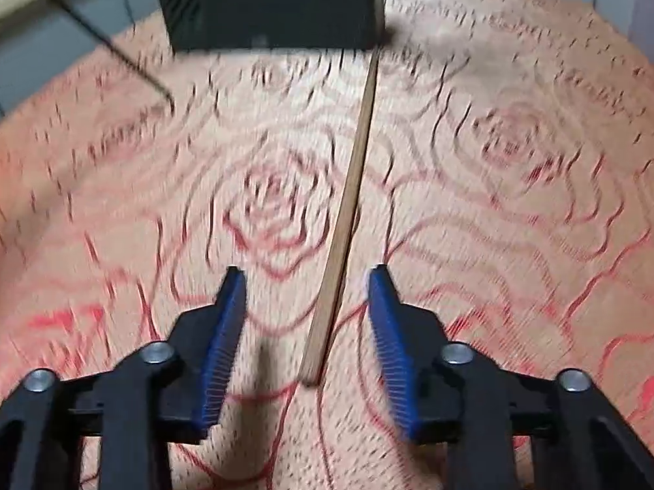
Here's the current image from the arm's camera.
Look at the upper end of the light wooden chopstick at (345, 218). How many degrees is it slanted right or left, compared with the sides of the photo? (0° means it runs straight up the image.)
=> right by 11°
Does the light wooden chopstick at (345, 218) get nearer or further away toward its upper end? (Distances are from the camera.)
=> further away
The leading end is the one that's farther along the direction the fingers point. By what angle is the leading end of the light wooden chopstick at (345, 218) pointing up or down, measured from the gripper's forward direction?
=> up by 27°
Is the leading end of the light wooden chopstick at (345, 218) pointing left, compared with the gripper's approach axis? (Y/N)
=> N
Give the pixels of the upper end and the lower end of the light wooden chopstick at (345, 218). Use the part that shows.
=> (376, 48) and (308, 386)
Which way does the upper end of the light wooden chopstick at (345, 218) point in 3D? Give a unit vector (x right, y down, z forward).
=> (0.18, -0.76, 0.63)
